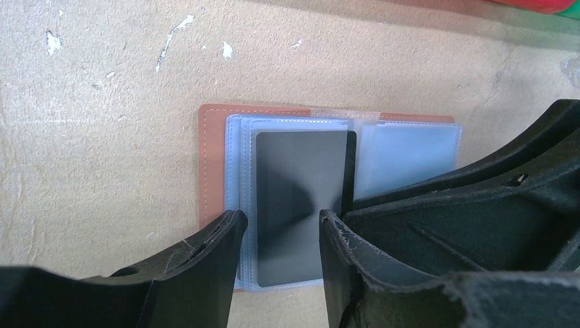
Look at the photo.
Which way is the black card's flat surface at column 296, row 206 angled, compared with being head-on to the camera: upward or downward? Downward
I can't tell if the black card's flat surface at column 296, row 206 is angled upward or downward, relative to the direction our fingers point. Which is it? Upward
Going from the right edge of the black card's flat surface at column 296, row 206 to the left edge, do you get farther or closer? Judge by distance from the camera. Closer
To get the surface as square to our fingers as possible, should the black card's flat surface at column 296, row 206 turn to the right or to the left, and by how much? Turn it to the left by 19°
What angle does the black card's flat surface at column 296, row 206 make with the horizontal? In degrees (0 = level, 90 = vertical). 3°
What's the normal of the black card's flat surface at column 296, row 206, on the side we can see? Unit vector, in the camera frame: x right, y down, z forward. x=0.27, y=0.19, z=-0.94
